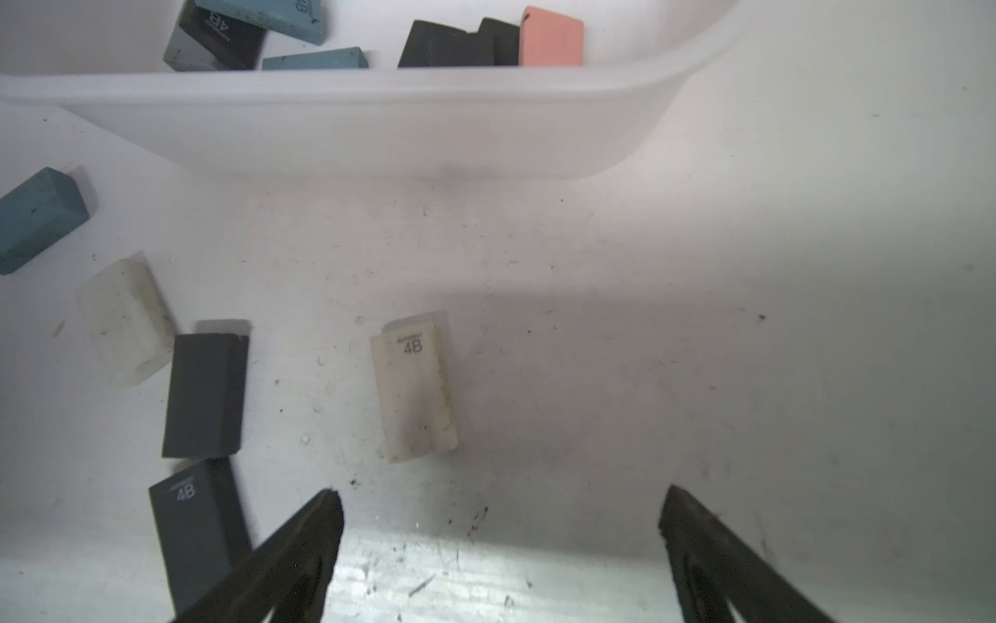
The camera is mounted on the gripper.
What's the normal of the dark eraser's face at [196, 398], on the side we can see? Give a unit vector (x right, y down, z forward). [-0.04, -0.16, -0.99]
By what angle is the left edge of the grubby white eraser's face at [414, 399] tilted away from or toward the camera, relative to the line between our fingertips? 4° away
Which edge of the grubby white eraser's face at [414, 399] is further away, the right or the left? left
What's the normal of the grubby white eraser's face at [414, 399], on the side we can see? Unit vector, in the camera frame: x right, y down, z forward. [-0.08, -0.17, -0.98]
